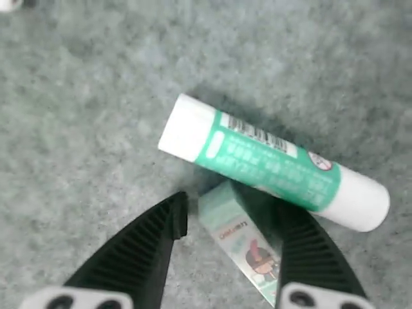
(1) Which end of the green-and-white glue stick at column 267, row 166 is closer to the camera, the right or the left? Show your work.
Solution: Ends: left column 167, row 121; right column 385, row 218
Axis, right to left (right, down, forward): x=-0.91, y=-0.39, z=-0.15
Result: the left end
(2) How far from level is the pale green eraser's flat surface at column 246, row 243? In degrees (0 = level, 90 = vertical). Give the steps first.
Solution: Normal (right, down, forward): x=-0.04, y=0.31, z=-0.95
Up: x=0.00, y=0.34, z=-0.94
Result: 3°
